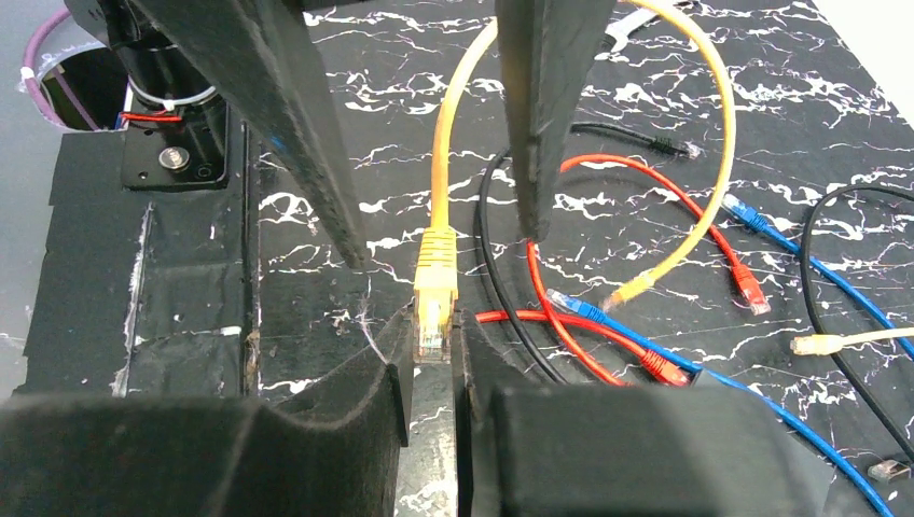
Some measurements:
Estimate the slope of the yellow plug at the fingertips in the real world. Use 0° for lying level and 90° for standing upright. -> 2 degrees.
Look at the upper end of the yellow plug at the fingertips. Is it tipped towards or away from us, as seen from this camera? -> Away.
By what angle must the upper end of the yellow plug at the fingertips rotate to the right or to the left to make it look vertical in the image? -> Turn it left by 4 degrees.
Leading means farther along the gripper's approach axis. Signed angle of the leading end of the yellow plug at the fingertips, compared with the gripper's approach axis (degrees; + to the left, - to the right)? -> -4
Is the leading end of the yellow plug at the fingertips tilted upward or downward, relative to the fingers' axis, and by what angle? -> Up by 14 degrees.
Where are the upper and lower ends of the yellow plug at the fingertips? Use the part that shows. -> (440,227) and (430,363)
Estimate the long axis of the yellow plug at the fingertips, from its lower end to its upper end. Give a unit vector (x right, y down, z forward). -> (0.05, -0.89, 0.45)
